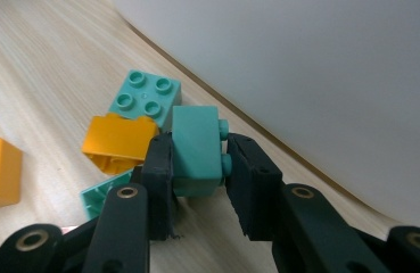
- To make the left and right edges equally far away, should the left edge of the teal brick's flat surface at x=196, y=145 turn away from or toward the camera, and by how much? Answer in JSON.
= {"turn": "away", "degrees": 2}
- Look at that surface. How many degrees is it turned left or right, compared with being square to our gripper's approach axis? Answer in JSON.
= {"direction": "left", "degrees": 3}
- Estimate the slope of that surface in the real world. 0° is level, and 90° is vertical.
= 6 deg
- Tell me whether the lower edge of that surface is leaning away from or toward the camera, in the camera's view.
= Toward
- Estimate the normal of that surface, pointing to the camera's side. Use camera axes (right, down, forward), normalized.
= x=0.09, y=-0.35, z=-0.93
